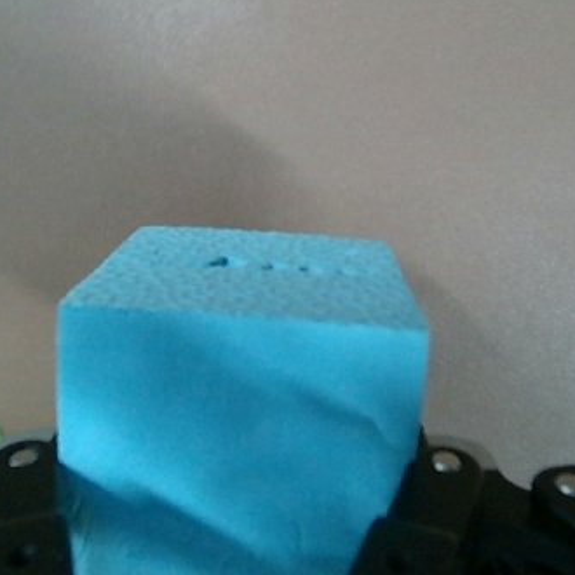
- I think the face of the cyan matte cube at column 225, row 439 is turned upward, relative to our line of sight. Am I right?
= no
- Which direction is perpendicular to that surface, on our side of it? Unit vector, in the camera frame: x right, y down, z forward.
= (-0.03, 0.28, -0.96)
